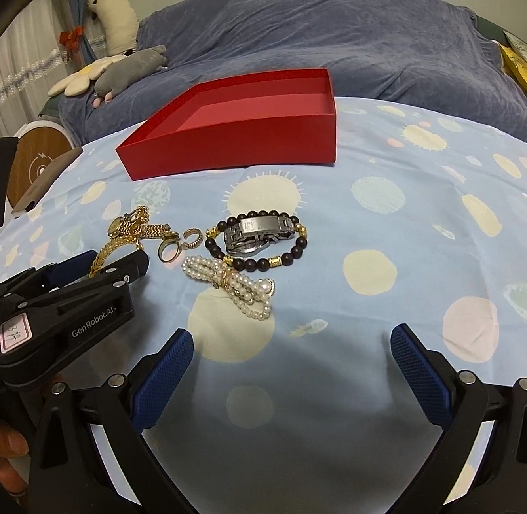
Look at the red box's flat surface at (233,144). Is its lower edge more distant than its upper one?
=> yes
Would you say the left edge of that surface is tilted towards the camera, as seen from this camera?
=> no
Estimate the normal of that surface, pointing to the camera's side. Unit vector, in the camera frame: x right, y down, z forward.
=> (-0.16, 0.82, -0.55)
